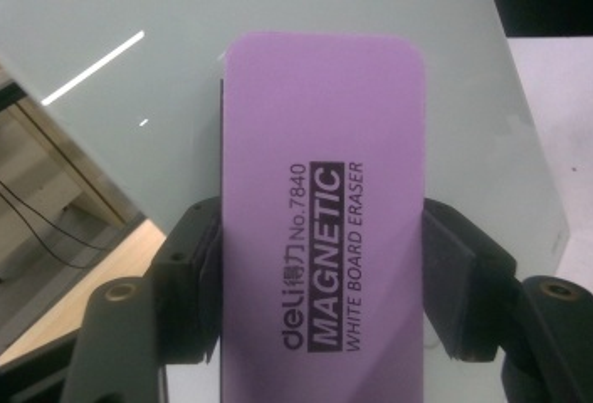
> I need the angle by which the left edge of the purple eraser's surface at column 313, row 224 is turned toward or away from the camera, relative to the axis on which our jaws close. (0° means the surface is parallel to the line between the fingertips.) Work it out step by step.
Normal (right, down, forward): [0.13, -0.02, -0.99]
Line between the fingertips: [1.00, 0.00, 0.04]
Result: 5° toward
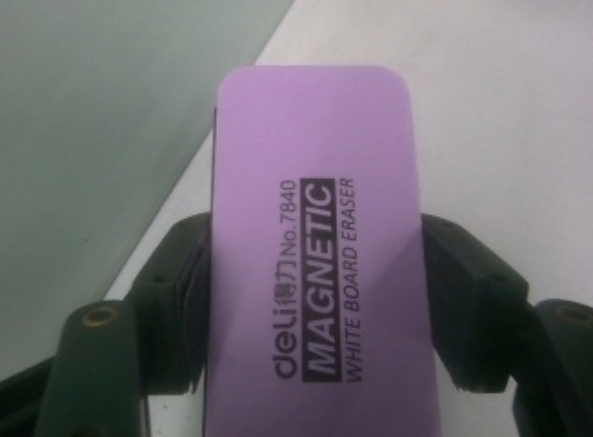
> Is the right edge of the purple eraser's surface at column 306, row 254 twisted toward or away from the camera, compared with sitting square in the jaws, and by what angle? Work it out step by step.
Normal (right, down, forward): [0.09, -0.23, -0.97]
Line between the fingertips: [1.00, 0.00, 0.05]
Result: 2° away
